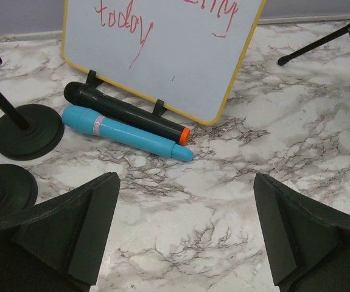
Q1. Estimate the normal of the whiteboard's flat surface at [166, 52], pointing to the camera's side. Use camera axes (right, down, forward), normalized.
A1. x=-0.38, y=0.32, z=-0.86

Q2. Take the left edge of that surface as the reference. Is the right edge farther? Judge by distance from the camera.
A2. no

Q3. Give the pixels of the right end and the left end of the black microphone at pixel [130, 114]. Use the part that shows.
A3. [187, 138] and [64, 88]

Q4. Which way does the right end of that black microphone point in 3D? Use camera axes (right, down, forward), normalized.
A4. x=0.92, y=0.38, z=-0.12

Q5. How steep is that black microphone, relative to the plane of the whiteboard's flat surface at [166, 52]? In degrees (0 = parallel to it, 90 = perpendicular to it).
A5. 7 degrees

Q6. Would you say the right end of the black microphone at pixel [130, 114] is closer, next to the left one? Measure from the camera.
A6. yes

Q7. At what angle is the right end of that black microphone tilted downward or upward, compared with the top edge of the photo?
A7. 22 degrees down

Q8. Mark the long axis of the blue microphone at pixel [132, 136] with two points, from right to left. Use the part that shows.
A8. [193, 157] and [62, 113]

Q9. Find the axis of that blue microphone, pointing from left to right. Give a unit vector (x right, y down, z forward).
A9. x=0.94, y=0.32, z=-0.08

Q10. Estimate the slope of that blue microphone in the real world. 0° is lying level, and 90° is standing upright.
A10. 4 degrees

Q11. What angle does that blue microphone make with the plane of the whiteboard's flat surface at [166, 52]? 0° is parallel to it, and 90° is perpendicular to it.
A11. 11 degrees

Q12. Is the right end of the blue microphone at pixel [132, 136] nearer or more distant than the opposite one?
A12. nearer

